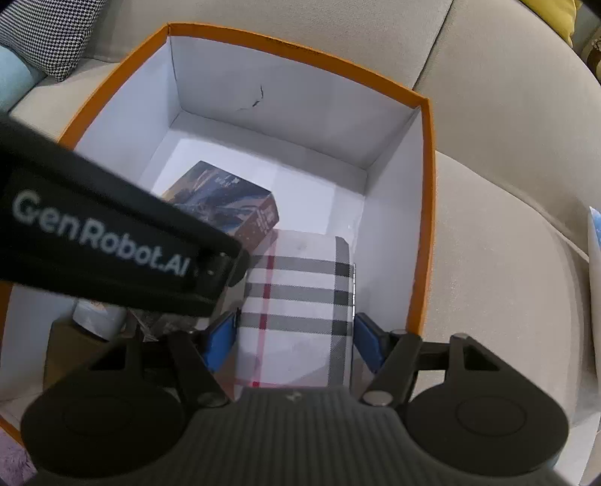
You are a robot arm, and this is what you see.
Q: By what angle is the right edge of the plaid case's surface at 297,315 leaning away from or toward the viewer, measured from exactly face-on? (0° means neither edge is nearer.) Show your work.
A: Normal (right, down, forward): x=0.06, y=-0.37, z=-0.93
Result: Away by 3°
